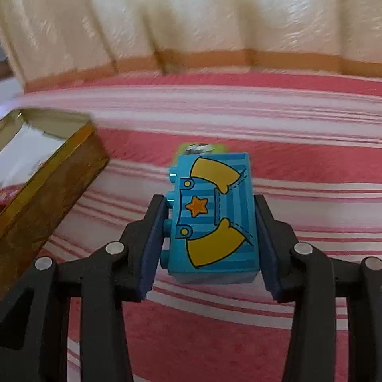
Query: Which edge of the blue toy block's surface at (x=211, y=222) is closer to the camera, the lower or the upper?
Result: The lower edge.
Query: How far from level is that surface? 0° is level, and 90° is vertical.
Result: 10°.
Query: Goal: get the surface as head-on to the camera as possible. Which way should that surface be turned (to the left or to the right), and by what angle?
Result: Turn it to the right by 4°.
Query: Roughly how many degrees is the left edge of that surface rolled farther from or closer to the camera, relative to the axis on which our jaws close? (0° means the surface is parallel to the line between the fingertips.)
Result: Farther from the camera by 4°.
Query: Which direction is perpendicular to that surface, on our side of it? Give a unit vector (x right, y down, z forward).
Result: [-0.13, -0.52, -0.85]
